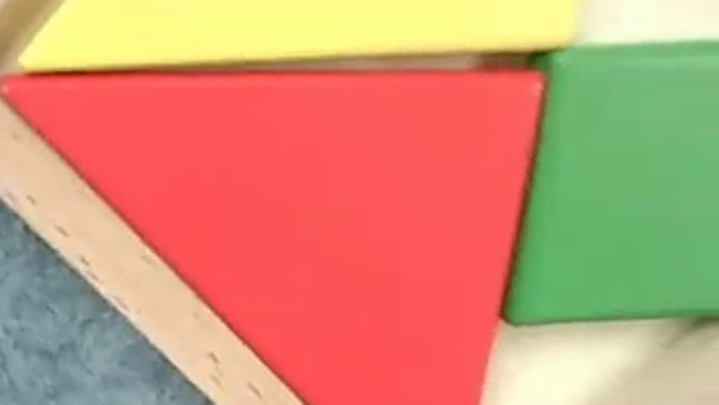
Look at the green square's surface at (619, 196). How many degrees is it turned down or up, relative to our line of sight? 12° down
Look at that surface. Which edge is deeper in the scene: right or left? right
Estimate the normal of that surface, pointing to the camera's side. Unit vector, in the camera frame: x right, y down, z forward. (0.28, 0.15, -0.95)
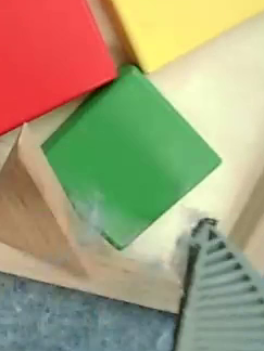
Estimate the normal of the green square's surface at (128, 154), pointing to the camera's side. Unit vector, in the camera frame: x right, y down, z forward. (0.32, 0.34, -0.89)
